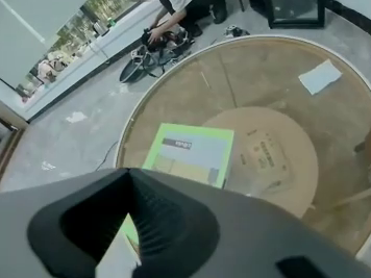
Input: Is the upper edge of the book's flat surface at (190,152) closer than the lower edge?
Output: no
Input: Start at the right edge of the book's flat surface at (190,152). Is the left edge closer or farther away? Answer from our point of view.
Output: farther away
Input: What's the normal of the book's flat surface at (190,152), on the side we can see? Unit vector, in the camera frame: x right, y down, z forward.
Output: [-0.42, -0.37, -0.83]
